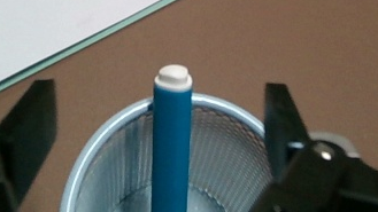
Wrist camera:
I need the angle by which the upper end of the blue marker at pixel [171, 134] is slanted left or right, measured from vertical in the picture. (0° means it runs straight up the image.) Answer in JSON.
{"direction": "right", "degrees": 2}
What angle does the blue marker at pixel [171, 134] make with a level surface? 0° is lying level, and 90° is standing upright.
55°
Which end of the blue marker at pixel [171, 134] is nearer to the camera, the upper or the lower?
the upper end
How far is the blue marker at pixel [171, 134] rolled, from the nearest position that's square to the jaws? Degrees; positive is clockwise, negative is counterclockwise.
3
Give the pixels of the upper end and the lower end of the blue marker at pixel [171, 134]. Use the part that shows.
[173, 65] and [169, 211]
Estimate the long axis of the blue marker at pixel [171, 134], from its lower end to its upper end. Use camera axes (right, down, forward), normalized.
x=0.03, y=-0.88, z=-0.47
